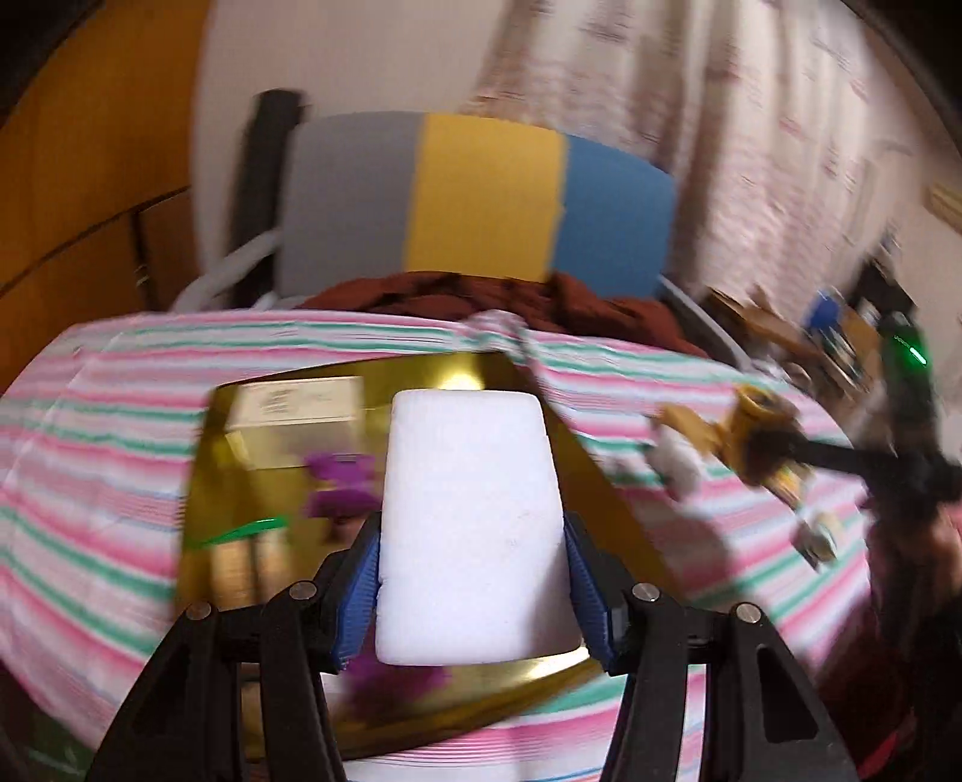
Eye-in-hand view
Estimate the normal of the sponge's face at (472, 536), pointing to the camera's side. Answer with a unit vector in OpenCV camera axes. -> [0.10, -0.64, -0.76]
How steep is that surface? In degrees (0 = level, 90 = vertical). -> 14°
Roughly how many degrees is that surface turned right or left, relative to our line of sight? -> 5° right
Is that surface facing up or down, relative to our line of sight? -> up
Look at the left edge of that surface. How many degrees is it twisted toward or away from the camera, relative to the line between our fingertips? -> 4° toward the camera
